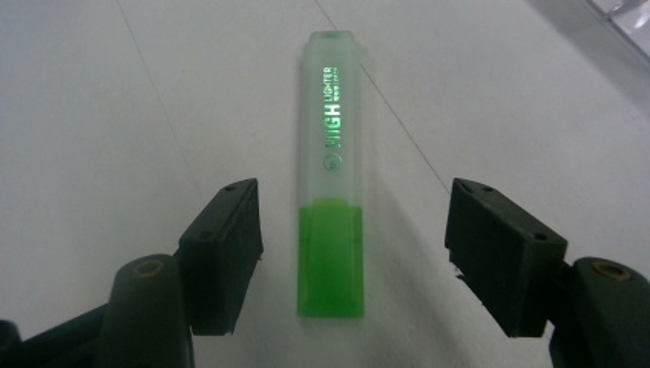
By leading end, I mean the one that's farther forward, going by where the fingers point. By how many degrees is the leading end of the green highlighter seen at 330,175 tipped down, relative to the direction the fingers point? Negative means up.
-54
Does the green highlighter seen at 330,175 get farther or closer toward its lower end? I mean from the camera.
closer
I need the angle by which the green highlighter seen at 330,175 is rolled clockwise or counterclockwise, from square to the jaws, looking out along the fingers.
1° clockwise
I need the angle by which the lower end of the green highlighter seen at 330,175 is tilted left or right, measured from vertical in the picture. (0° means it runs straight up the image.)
1° left
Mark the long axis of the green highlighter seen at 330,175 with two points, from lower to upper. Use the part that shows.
328,316 and 332,31
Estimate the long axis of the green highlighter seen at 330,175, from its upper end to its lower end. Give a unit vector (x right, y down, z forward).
x=-0.02, y=0.95, z=-0.31
